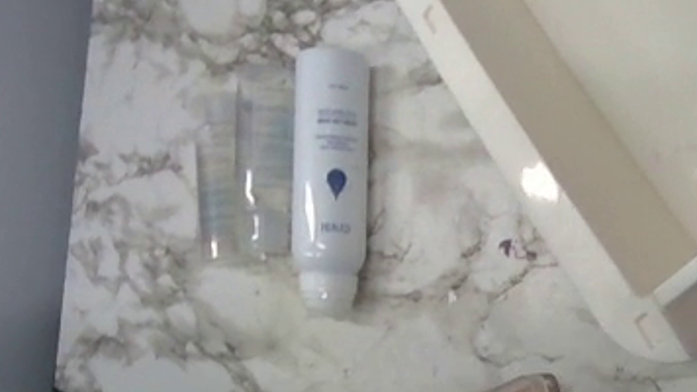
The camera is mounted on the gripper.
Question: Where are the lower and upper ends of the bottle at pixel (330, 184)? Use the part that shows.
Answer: (329, 314) and (332, 47)

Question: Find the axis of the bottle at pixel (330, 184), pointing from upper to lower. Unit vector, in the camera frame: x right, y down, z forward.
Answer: x=-0.03, y=0.99, z=-0.13

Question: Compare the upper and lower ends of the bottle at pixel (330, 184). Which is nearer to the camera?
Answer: The lower end

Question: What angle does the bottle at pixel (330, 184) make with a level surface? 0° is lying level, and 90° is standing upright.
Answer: 2°

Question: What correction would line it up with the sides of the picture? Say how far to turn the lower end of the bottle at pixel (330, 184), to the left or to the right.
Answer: Turn it 1° to the right

